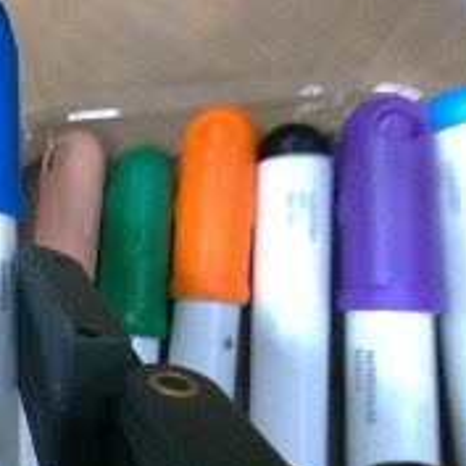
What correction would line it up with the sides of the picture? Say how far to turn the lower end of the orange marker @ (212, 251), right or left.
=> turn it right by 4°
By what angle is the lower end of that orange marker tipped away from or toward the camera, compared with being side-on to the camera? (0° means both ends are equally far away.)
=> toward by 9°
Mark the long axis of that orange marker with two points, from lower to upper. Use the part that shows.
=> (200, 389) and (222, 108)
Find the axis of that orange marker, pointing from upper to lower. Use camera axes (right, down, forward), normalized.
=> (-0.05, 0.98, -0.18)
